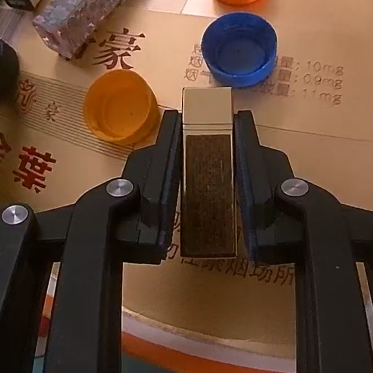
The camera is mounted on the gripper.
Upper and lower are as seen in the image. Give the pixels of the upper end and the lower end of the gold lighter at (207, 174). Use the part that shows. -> (204, 87) and (211, 259)
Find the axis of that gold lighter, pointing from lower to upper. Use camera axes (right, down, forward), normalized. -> [-0.01, -0.99, 0.16]
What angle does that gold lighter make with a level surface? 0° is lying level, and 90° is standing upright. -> 3 degrees
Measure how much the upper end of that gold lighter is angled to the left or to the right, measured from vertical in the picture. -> 2 degrees to the left
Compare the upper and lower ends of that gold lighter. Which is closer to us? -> The lower end
